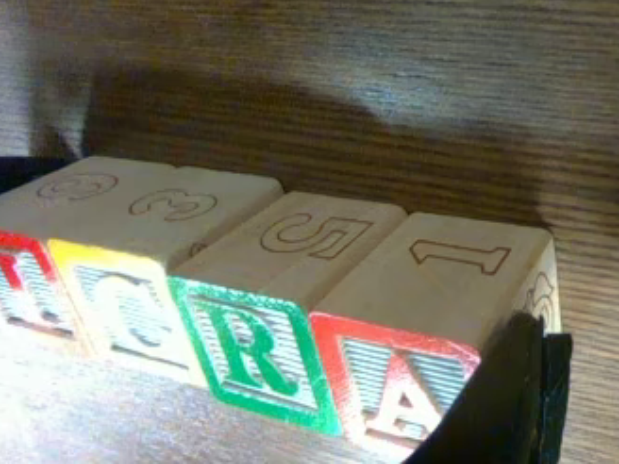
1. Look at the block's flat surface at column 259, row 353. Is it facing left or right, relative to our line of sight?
left
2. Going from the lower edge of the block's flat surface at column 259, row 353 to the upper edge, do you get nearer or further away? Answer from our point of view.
nearer
